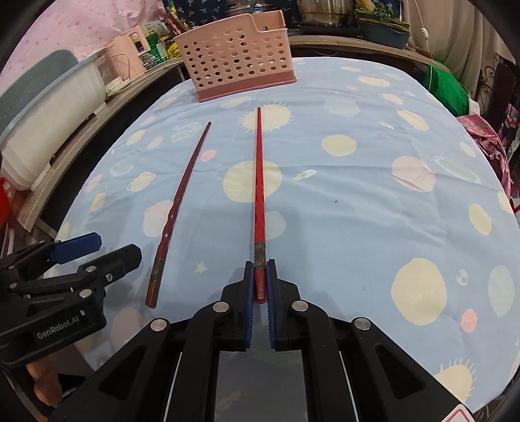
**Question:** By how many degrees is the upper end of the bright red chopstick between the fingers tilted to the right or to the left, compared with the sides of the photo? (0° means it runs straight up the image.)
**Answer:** 0°

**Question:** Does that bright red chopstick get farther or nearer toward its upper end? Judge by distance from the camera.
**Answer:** Farther

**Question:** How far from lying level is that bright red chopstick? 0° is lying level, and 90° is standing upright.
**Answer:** 1°

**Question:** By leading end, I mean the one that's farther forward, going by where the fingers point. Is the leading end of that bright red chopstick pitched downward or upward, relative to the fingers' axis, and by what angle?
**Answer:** 41° up

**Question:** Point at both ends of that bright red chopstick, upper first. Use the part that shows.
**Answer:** <259, 107> and <260, 303>

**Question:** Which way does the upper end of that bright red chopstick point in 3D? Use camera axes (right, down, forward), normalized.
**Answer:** x=0.00, y=-0.80, z=0.59

